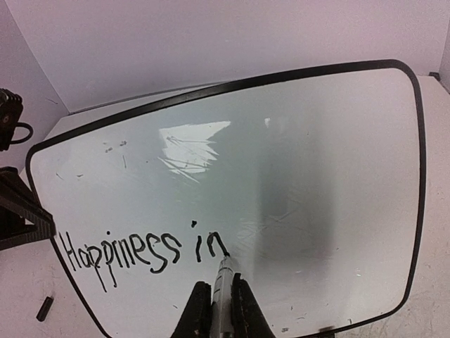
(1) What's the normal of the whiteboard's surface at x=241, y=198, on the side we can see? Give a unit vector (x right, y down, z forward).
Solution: [-0.07, 0.22, -0.97]
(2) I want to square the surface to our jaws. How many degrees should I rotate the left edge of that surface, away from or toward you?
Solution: turn it 5 degrees toward me
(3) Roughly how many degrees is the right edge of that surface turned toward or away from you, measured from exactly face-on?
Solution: 0 degrees
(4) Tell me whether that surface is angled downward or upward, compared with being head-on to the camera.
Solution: downward
